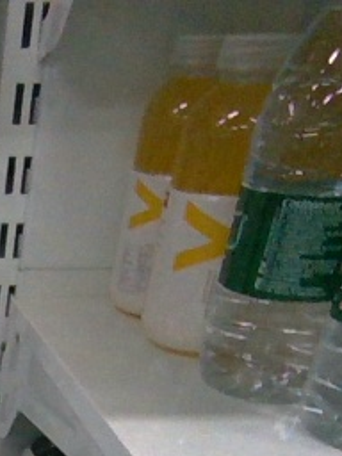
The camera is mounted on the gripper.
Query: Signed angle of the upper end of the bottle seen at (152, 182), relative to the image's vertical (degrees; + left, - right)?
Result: -14
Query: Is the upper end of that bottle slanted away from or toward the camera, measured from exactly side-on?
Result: Toward the camera
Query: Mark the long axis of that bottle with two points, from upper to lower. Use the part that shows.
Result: (188, 34) and (120, 312)
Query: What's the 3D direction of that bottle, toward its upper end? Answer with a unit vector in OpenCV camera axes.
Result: x=0.19, y=-0.94, z=-0.29
